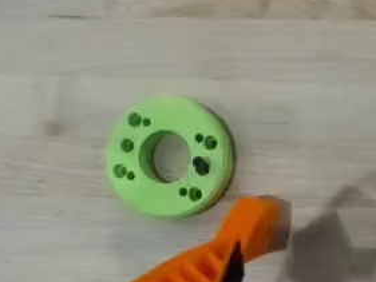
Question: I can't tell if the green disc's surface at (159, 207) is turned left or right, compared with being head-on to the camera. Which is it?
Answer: left

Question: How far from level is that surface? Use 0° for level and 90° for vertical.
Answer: 0 deg

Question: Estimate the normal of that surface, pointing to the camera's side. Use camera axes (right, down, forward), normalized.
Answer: [-0.35, -0.12, -0.93]

